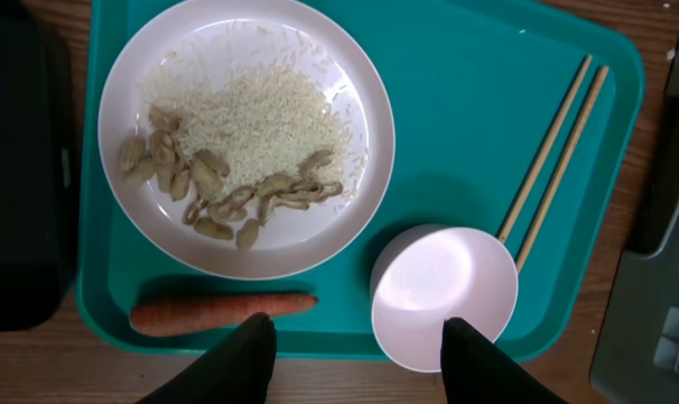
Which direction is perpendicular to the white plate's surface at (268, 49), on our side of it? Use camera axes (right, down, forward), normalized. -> [0.20, 0.24, -0.95]
